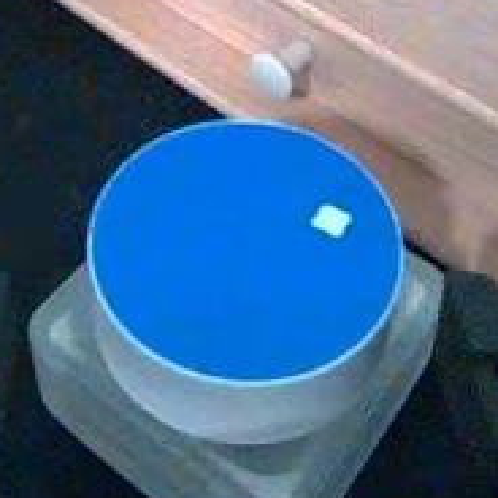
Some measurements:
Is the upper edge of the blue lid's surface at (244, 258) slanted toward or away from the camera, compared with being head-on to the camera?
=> away
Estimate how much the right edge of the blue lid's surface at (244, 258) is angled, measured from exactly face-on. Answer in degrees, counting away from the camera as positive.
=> 2
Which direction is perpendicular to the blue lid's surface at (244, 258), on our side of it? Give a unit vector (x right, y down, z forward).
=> (0.03, -0.57, -0.82)
